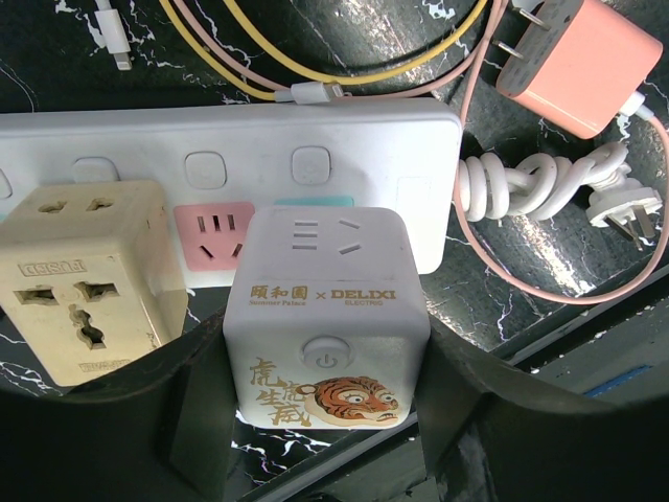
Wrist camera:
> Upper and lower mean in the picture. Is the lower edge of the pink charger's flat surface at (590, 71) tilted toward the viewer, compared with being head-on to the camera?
No.
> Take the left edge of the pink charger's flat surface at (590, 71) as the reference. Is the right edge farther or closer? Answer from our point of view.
Farther.
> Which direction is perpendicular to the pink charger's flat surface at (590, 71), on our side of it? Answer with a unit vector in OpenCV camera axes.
x=0.08, y=0.54, z=-0.84
